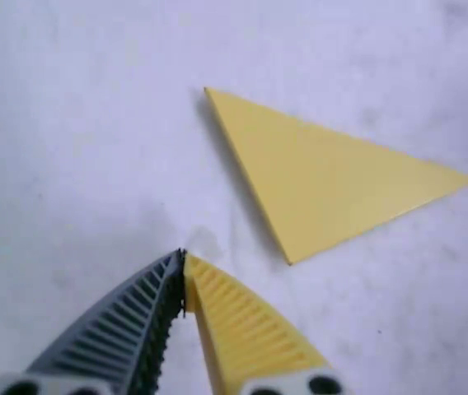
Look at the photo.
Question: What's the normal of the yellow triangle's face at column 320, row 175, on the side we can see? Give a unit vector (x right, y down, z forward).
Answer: (0.05, -0.03, -1.00)

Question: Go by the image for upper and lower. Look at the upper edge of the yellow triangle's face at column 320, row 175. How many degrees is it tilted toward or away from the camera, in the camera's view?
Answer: 5° away.

